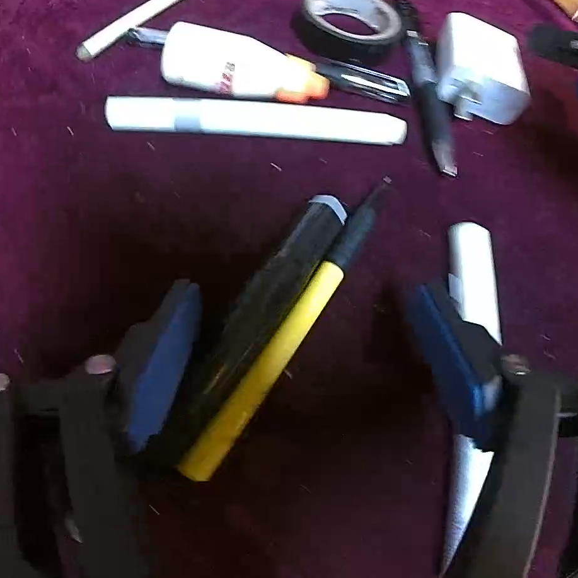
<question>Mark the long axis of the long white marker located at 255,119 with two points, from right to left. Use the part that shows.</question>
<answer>406,132 and 104,113</answer>
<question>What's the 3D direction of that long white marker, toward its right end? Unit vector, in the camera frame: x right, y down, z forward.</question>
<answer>x=0.99, y=0.00, z=0.16</answer>
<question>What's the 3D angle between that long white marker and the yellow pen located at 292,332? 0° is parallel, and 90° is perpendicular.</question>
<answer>54°</answer>
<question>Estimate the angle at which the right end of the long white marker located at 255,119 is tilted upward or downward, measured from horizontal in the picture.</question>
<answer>downward by 4°</answer>
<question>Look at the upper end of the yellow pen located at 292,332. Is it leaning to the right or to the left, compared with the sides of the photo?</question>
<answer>to the right</answer>
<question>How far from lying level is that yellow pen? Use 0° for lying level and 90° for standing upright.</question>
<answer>3°</answer>
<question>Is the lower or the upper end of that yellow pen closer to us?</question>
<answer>the lower end</answer>
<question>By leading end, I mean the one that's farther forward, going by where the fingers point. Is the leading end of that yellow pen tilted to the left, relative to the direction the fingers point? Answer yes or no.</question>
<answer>no</answer>
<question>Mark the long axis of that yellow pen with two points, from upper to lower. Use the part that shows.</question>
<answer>388,177 and 188,477</answer>
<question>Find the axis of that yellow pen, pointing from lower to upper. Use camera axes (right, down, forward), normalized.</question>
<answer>x=0.53, y=-0.77, z=0.35</answer>
